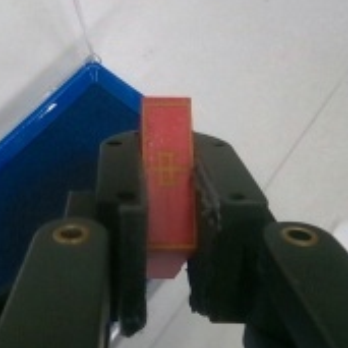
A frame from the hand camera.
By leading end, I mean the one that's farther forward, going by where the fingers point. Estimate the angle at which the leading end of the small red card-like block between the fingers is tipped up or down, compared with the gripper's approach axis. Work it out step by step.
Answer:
Ends: upper (164, 97); lower (176, 277)
Axis, lower to upper (right, down, forward): (-0.07, -0.95, 0.31)
Fingers: (-0.09, -0.22, 0.97)
Result: 59° up
